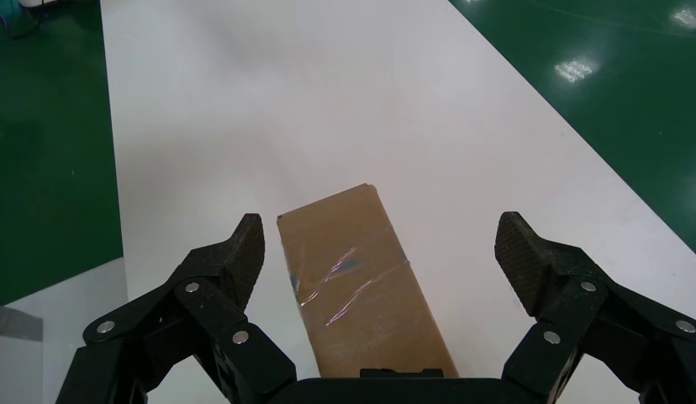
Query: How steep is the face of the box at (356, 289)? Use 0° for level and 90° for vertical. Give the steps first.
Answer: Normal (right, down, forward): x=-0.12, y=-0.49, z=-0.86
Up: x=-0.09, y=-0.45, z=-0.89
Result: 3°
